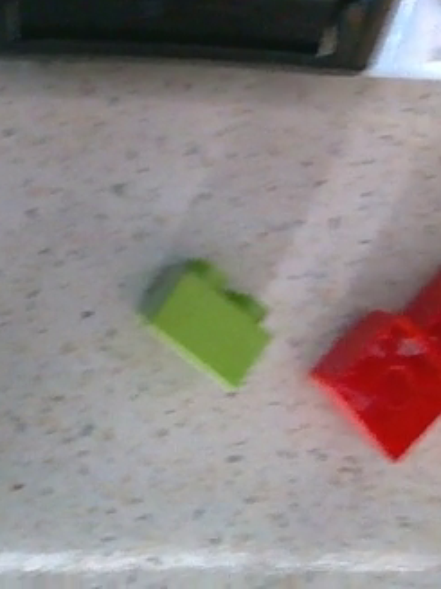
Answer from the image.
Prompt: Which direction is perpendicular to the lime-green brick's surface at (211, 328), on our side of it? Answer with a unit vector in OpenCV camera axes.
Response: (0.22, 0.07, -0.97)

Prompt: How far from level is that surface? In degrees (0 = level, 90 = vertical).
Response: 1 deg

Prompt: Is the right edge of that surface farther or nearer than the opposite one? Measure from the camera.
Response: farther

